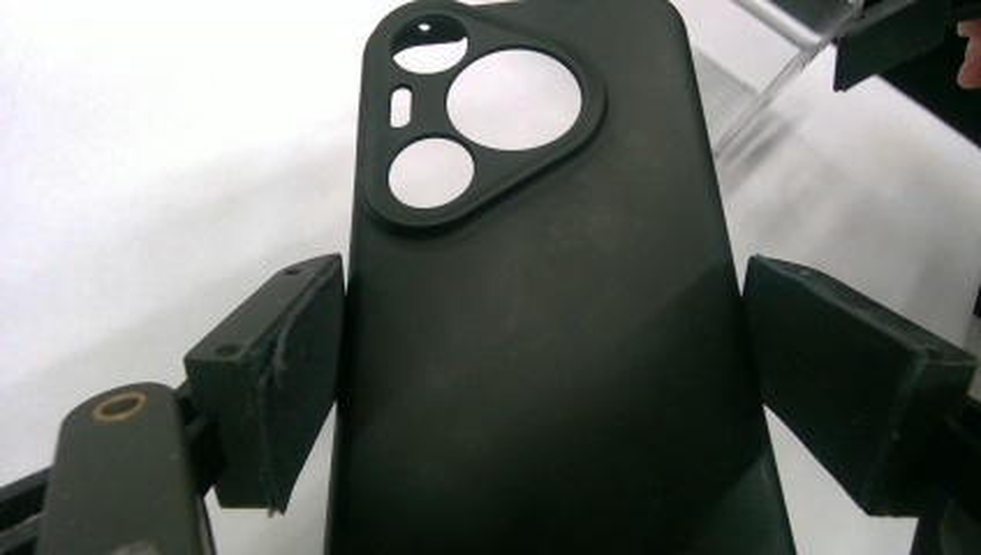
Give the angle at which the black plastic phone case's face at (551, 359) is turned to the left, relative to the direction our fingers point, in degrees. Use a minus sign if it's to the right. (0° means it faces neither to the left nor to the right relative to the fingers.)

6

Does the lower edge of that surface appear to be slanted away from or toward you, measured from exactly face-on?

Toward me

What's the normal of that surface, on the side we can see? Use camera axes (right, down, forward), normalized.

[-0.09, -0.30, -0.95]

